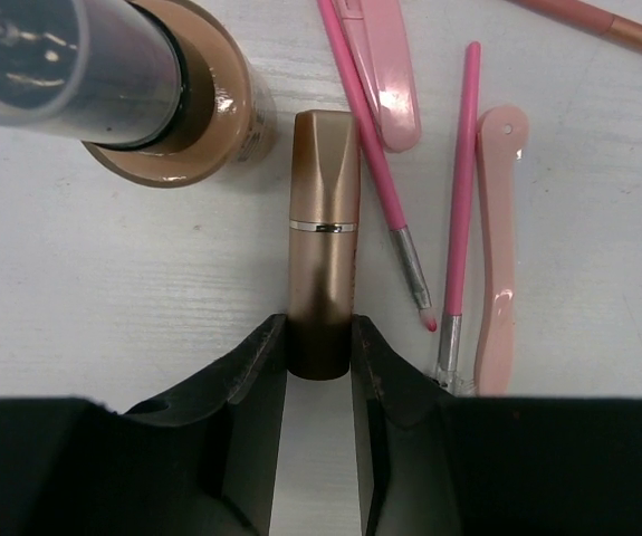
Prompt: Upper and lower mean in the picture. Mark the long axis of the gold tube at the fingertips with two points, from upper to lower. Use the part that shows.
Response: (335, 111) and (314, 379)

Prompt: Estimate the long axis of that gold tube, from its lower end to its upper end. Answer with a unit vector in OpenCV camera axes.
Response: (0.07, -0.97, -0.25)

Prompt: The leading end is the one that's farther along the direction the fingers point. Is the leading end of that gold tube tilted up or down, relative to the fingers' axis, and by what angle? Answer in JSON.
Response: {"direction": "up", "degrees": 55}

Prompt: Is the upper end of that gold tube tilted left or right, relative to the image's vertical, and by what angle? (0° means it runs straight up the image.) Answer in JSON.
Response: {"direction": "right", "degrees": 4}

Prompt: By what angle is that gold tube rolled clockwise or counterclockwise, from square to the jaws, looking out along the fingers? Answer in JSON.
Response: {"direction": "clockwise", "degrees": 6}

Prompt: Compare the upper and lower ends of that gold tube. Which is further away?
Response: lower

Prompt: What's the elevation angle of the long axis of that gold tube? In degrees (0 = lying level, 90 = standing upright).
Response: 2°

